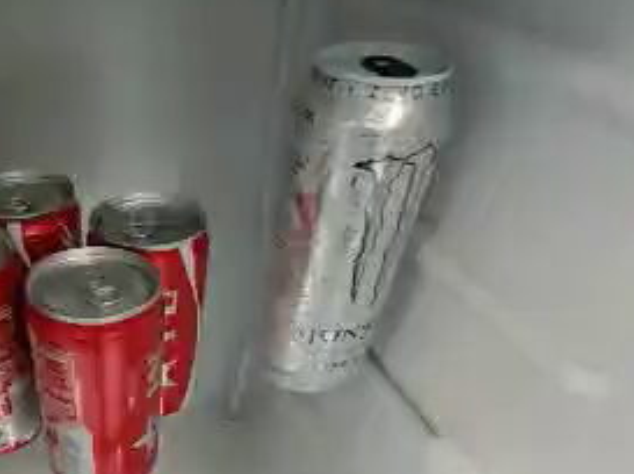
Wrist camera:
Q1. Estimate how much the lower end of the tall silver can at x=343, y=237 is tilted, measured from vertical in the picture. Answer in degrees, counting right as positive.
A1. -15

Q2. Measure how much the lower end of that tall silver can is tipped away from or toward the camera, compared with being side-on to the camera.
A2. 25° away from the camera

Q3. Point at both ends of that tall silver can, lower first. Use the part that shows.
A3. x=301, y=392 and x=396, y=42

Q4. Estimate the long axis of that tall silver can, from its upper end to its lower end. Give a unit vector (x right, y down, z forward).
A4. (-0.17, 0.90, 0.40)

